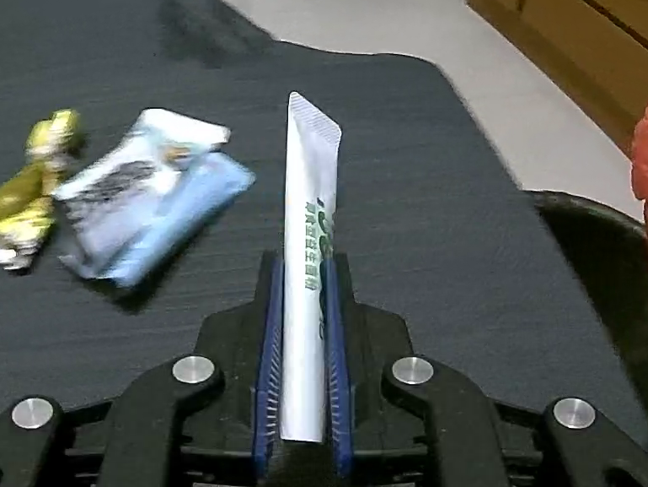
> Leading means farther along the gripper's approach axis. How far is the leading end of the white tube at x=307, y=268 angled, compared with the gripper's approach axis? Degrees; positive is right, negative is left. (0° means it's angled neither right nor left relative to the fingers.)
3
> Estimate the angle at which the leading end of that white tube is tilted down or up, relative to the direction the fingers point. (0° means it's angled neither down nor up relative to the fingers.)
Up by 25 degrees
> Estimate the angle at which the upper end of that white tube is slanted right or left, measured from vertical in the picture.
Right by 2 degrees
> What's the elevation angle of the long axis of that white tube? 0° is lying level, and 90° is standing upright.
1 degree
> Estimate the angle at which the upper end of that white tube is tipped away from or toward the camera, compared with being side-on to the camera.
Away from the camera by 41 degrees
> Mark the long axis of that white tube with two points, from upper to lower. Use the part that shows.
x=314, y=93 and x=299, y=441
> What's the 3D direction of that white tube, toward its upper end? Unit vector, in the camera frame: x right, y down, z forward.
(0.01, -0.78, 0.62)
